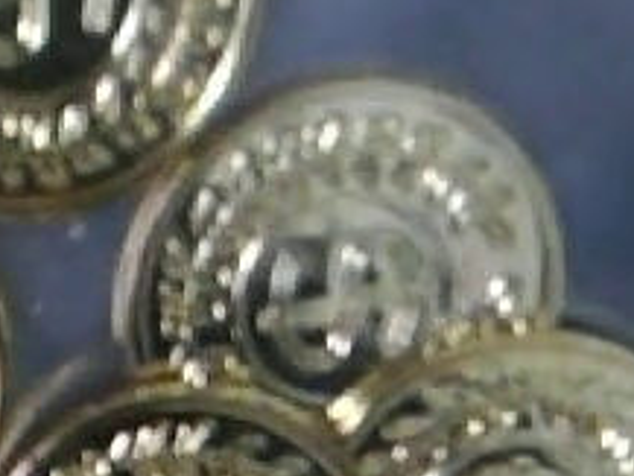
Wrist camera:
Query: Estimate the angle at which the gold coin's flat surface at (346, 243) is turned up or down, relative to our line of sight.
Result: 11° down.
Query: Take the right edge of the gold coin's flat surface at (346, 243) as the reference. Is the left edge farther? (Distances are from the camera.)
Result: No.
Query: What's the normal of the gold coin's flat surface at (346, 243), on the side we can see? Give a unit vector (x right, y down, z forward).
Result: x=0.20, y=0.18, z=-0.96
